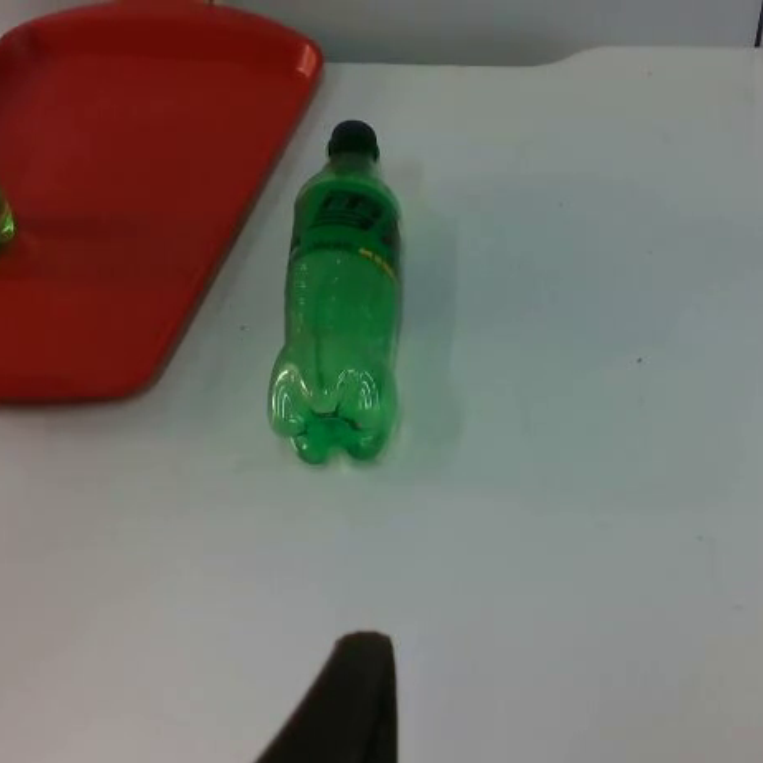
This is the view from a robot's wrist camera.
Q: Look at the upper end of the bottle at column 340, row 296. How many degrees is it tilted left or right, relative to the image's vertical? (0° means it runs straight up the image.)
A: 4° right
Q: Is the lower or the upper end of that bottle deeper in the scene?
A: the upper end
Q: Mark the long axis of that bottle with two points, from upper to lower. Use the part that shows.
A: column 352, row 120 and column 329, row 464
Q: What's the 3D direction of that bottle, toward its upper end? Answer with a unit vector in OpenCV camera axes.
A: x=0.03, y=-0.78, z=0.63
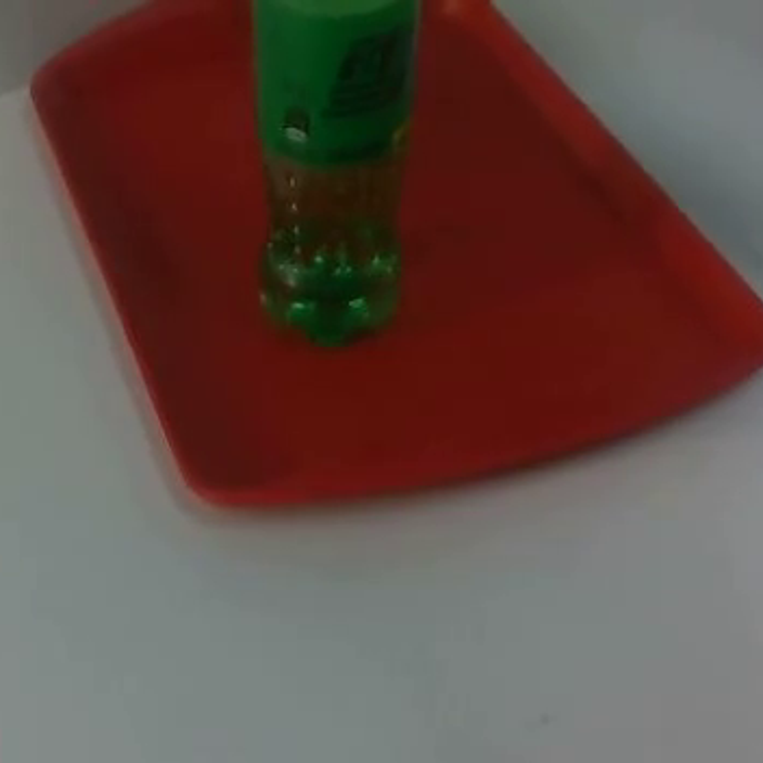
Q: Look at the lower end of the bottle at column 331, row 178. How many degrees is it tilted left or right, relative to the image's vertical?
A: 3° left
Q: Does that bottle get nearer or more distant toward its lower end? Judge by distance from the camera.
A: more distant
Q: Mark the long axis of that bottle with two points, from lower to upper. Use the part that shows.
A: column 322, row 343 and column 341, row 0
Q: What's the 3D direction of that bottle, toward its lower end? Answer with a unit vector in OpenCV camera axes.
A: x=-0.06, y=0.63, z=0.78
